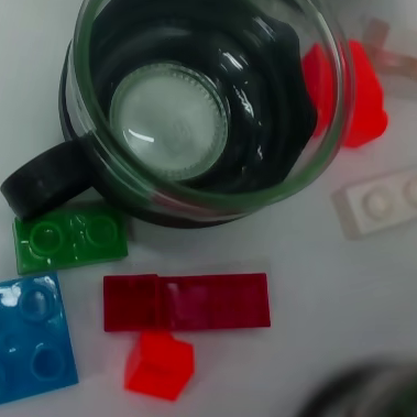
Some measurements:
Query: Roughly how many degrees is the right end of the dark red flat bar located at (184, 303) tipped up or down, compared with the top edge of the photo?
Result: up by 1°
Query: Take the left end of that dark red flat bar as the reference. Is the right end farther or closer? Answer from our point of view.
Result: farther
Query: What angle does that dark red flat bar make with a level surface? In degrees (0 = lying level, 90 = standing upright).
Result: 8°
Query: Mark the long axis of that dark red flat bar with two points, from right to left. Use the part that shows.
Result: (268, 302) and (103, 304)
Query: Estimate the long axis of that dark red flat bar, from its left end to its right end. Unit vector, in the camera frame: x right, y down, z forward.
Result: [0.98, 0.00, 0.20]
